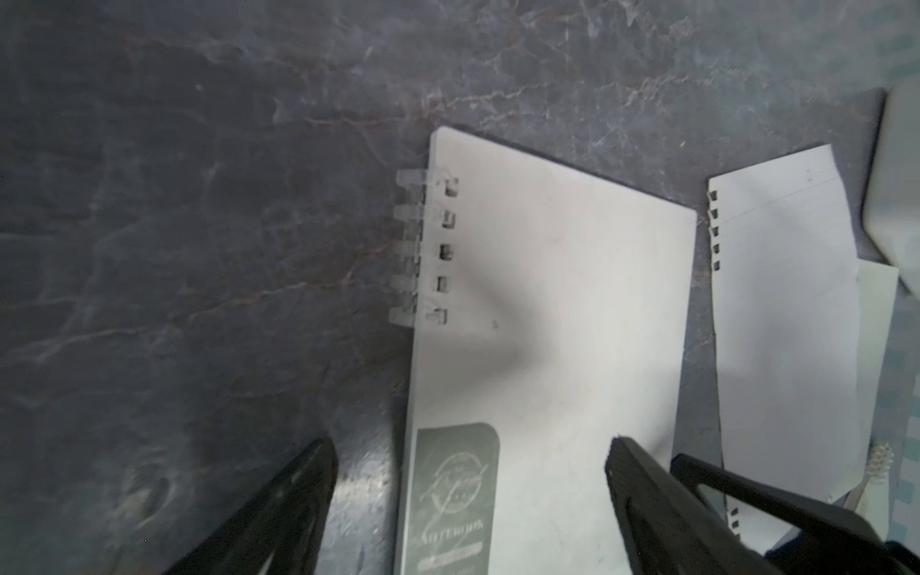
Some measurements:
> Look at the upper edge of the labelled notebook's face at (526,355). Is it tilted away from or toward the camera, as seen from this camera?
Toward.
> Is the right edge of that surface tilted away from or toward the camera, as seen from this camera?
Away.
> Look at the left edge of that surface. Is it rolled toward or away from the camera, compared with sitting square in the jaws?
Toward.
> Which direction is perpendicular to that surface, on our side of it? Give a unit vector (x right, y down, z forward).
[0.43, 0.10, -0.90]
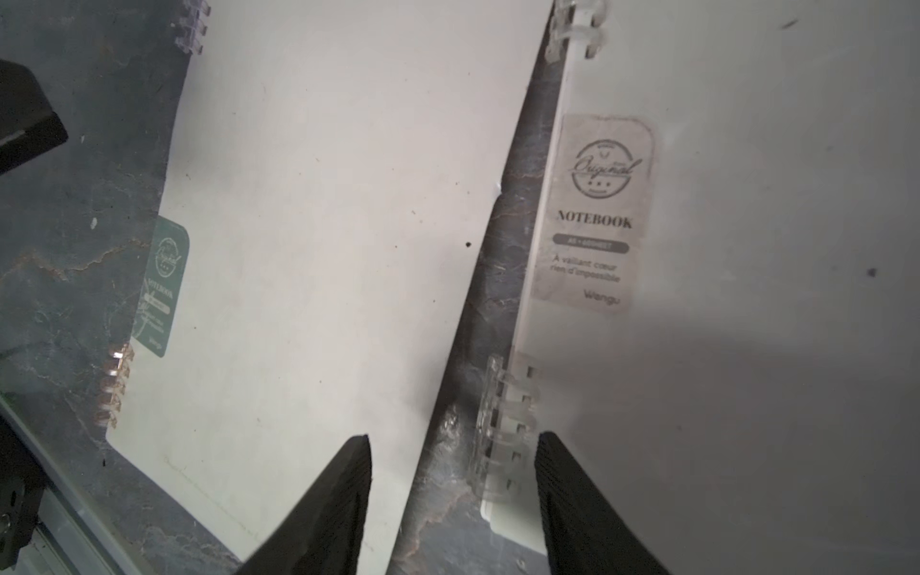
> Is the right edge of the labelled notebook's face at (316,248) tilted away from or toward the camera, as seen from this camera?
Toward.
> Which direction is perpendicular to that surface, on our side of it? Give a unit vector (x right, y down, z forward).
[-0.32, -0.02, -0.95]
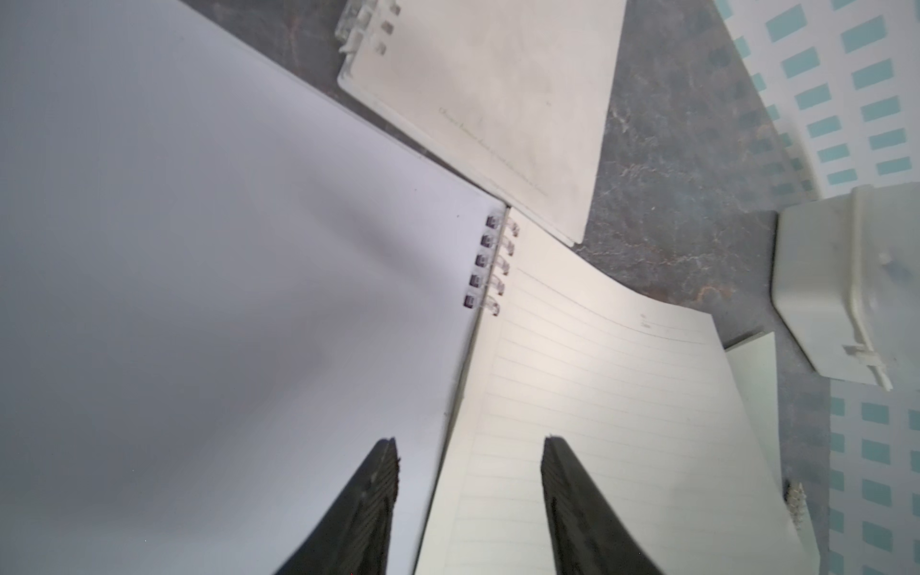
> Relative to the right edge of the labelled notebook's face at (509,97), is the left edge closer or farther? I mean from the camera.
Closer.
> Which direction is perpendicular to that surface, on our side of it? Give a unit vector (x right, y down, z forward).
[0.53, -0.06, -0.85]
